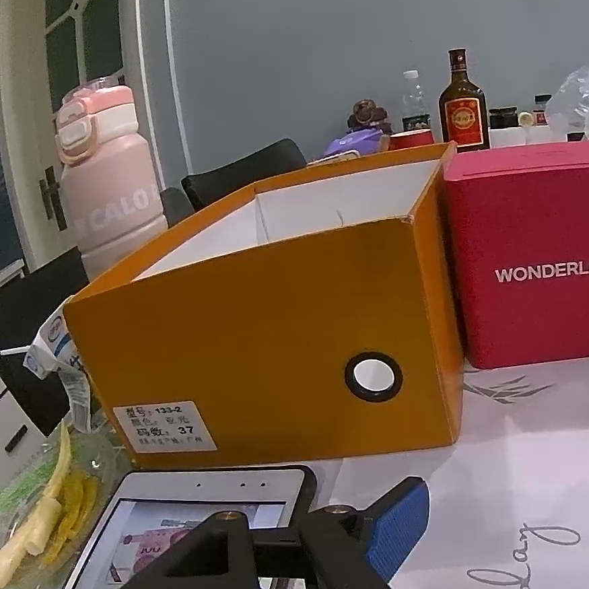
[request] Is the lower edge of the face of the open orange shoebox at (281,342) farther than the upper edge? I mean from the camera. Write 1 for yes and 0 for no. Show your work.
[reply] Normal (right, down, forward): x=-0.31, y=0.40, z=-0.86
Result: 1
